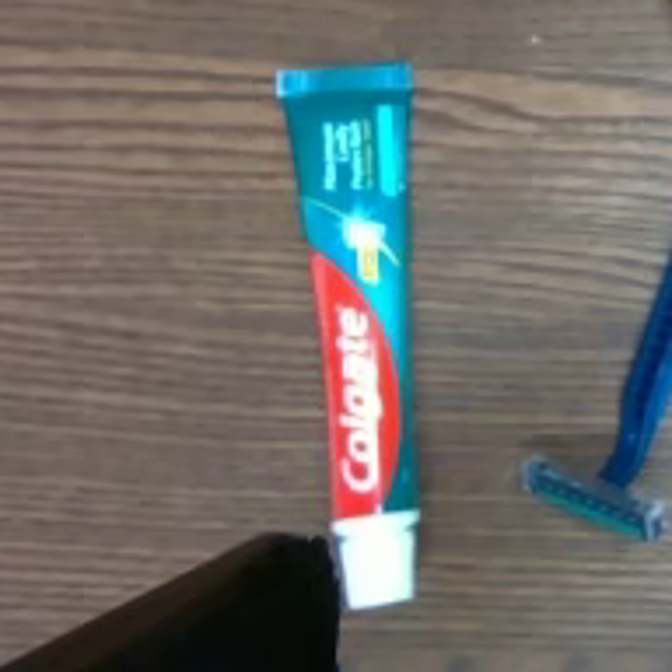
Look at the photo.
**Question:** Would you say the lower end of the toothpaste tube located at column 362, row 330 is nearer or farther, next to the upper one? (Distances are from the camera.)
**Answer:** nearer

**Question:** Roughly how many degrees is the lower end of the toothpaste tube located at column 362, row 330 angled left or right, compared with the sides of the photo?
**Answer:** right by 5°

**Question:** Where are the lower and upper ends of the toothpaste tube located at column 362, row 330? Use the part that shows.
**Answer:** column 385, row 603 and column 342, row 65

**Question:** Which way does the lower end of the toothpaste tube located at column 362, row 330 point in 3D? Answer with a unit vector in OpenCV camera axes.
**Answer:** x=0.09, y=0.98, z=-0.19

